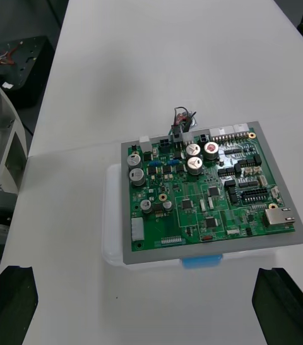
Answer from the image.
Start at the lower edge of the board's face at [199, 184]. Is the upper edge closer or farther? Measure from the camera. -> Farther
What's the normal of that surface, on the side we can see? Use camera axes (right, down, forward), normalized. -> x=-0.17, y=-0.46, z=-0.87
